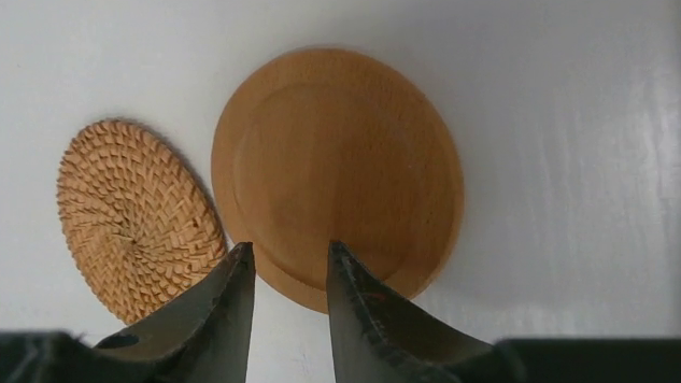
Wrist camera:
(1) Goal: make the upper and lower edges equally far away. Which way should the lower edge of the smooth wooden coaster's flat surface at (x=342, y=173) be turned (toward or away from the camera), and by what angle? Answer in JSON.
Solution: {"turn": "toward", "degrees": 16}
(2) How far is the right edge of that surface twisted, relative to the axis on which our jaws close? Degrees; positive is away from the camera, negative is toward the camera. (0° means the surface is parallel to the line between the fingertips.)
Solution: -30
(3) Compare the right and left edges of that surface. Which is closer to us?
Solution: Right.
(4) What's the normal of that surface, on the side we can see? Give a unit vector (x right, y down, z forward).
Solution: [-0.42, 0.29, -0.86]
